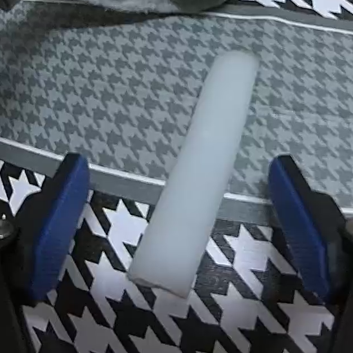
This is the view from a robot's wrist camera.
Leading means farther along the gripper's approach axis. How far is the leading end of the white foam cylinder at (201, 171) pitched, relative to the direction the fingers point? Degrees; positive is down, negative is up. -39
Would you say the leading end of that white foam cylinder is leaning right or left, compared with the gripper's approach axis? Right.
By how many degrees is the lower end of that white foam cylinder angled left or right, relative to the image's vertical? Left by 19 deg.
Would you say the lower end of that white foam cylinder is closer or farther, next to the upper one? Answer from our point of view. Closer.
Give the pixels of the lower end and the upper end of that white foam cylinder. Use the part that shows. (156, 290) and (241, 50)
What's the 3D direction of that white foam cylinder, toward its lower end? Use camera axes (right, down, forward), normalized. [-0.34, 0.89, -0.30]
